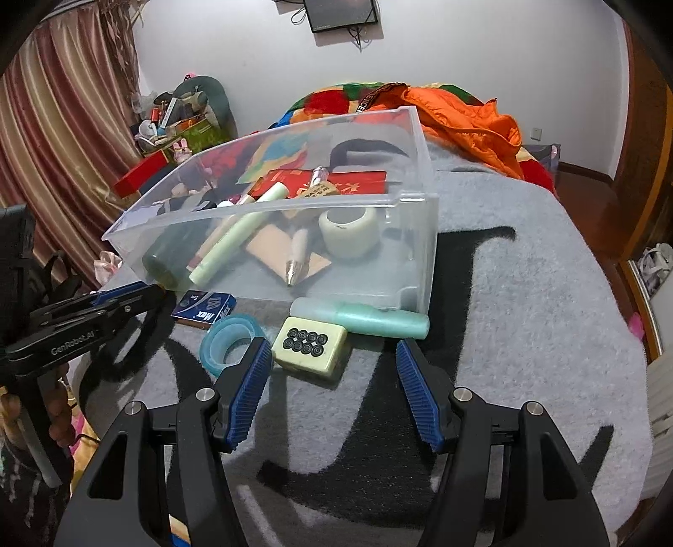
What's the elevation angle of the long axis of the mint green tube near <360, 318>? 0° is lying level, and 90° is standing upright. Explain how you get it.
Ends: right <428, 330>; left <291, 303>
Axis, left to right (right, down, forward): x=0.94, y=0.15, z=-0.30
Up: x=-0.18, y=-0.69, z=-0.70
Result: 4°.
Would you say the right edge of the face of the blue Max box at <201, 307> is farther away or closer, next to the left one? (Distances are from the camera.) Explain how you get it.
Normal (right, down, forward): x=-0.20, y=-0.70, z=-0.69
Result: Closer.
